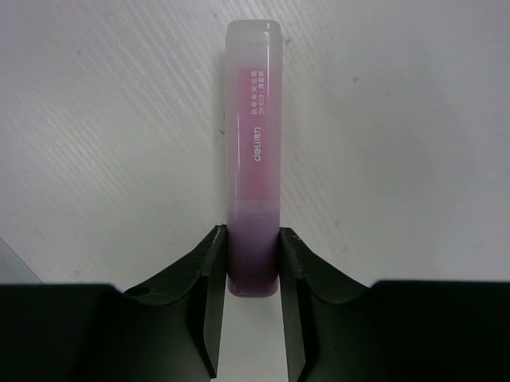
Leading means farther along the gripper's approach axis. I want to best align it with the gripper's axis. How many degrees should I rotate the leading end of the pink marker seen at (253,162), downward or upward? Turn it 46 degrees downward.
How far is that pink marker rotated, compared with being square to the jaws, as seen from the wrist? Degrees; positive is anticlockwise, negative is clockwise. -1
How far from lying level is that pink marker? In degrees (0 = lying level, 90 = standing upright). 8 degrees.
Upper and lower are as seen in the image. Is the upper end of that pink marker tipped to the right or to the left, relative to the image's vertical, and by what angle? 0 degrees.
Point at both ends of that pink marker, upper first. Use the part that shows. (254,20) and (251,296)
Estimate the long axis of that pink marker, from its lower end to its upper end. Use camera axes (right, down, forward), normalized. (0.01, -1.00, -0.09)
